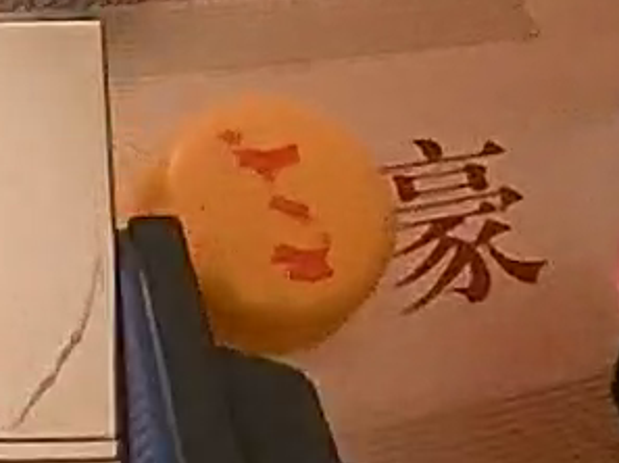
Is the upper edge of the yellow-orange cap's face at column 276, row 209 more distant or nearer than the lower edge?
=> More distant
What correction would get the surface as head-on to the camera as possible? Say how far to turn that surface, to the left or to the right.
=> Turn it 18 degrees left
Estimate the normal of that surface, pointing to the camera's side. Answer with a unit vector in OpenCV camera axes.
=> x=0.31, y=-0.37, z=-0.88
